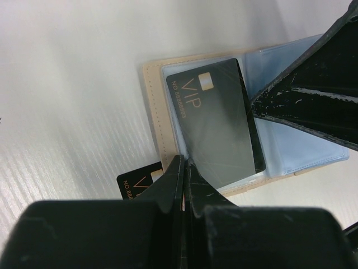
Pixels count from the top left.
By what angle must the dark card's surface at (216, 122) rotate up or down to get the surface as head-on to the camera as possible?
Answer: 0 deg
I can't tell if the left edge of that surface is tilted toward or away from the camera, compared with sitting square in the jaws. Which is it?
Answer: toward
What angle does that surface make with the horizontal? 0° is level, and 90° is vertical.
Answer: 6 deg
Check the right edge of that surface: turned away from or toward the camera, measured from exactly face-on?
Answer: away
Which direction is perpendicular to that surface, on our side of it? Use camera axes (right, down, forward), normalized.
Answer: [0.14, 0.06, -0.99]
